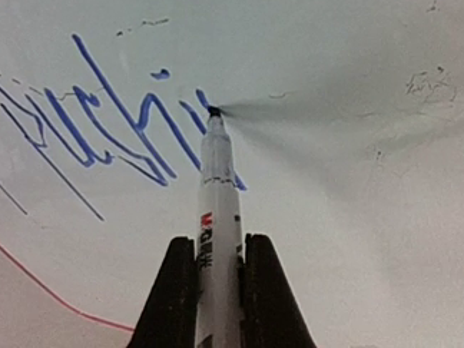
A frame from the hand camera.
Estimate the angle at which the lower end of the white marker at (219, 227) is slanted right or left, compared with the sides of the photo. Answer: 0°
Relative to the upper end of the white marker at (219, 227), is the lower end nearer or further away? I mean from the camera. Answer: nearer
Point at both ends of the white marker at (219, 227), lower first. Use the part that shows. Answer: (219, 347) and (219, 108)
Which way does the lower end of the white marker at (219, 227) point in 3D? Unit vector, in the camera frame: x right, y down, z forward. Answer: [0.02, 0.49, -0.87]
